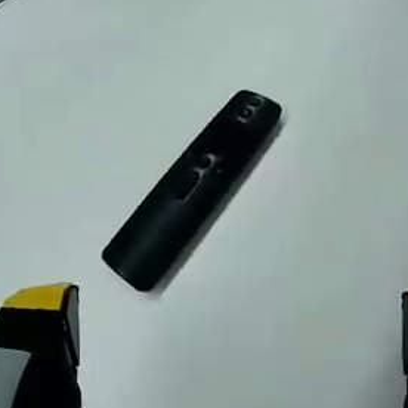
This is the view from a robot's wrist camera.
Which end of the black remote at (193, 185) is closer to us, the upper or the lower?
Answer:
lower
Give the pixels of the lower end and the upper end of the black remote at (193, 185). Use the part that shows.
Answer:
(117, 273) and (270, 97)
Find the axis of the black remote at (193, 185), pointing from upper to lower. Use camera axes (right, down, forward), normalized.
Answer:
[-0.63, 0.75, -0.21]
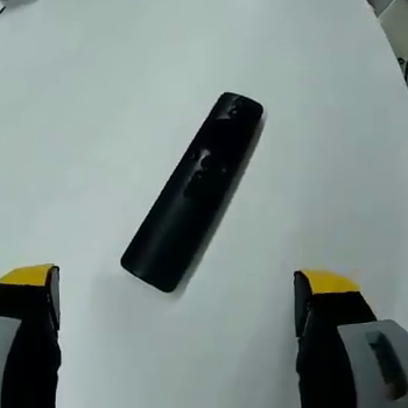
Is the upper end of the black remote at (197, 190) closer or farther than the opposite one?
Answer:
farther
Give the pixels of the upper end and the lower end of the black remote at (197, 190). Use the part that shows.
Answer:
(245, 96) and (145, 281)
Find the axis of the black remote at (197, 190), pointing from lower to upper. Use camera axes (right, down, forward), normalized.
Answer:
[0.44, -0.86, 0.27]
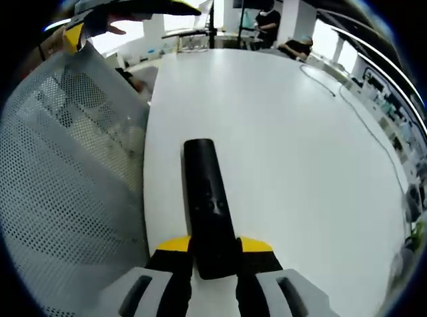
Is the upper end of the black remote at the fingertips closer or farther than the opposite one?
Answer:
farther
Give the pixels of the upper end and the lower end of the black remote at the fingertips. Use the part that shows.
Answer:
(199, 138) and (220, 278)
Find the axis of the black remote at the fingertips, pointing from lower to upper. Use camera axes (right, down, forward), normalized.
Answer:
[-0.15, -0.81, 0.57]
